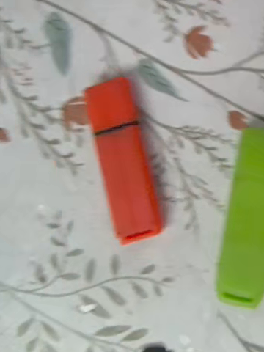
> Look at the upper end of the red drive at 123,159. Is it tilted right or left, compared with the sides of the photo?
Left.
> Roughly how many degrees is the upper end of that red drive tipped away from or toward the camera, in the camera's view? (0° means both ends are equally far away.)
2 deg away.
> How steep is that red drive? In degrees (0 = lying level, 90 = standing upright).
0 deg.
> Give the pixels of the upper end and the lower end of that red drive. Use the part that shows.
104,79 and 141,240
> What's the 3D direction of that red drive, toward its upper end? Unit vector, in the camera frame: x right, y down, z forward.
(-0.25, -0.97, 0.00)
